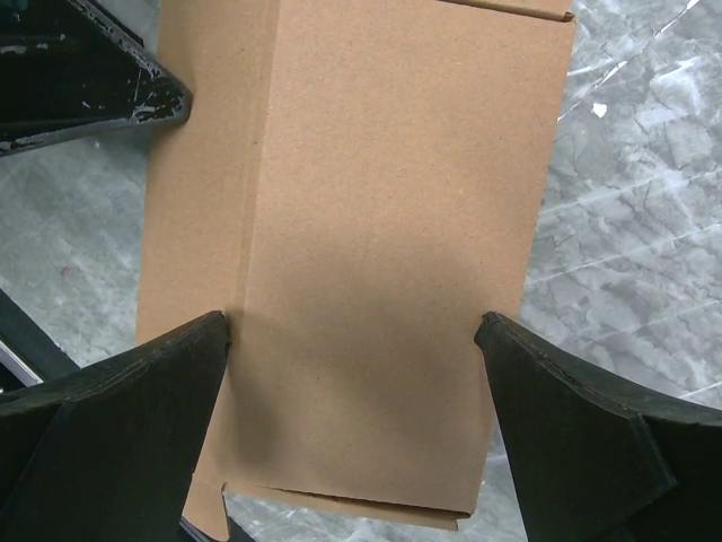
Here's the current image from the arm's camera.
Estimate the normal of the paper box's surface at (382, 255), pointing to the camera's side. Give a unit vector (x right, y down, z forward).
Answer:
x=0.00, y=0.15, z=-0.99
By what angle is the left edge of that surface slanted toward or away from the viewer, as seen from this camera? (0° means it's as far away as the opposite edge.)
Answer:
3° toward.
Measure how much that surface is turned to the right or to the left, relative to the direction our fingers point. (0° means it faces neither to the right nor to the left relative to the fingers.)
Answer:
2° right.
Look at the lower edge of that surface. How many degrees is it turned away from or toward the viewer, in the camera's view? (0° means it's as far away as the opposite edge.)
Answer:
7° away.
